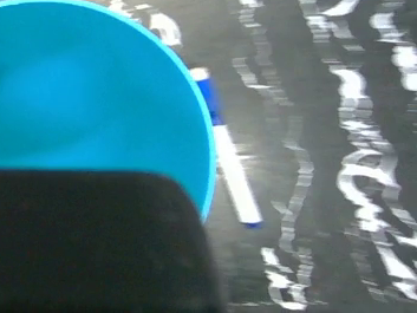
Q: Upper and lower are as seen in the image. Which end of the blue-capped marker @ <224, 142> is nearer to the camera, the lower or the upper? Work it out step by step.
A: Ends: upper <199, 65>; lower <251, 227>
Axis, lower to upper (right, down, forward): x=-0.22, y=-0.93, z=-0.30
Result: Upper.
